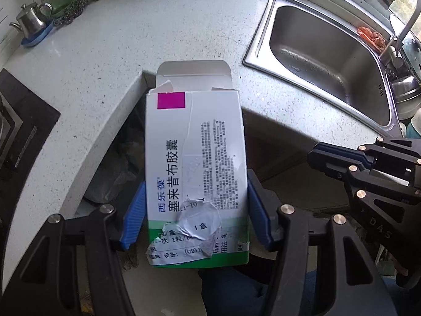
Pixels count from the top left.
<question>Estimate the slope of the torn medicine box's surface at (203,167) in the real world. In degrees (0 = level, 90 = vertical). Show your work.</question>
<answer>Normal (right, down, forward): (0.13, -0.11, -0.99)
Up: (0.08, -0.26, -0.96)
Result: 9°</answer>
